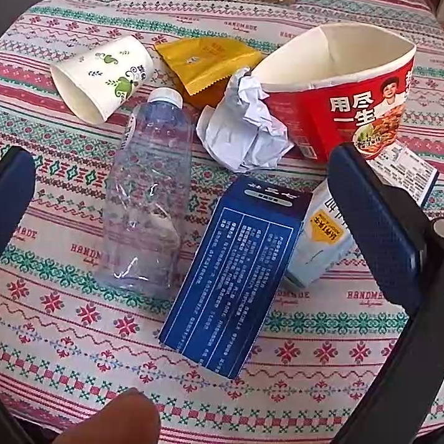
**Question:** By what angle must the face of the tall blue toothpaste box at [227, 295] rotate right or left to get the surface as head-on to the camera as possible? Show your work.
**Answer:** Normal (right, down, forward): x=-0.19, y=-0.13, z=-0.97
Result: Turn it 10° right

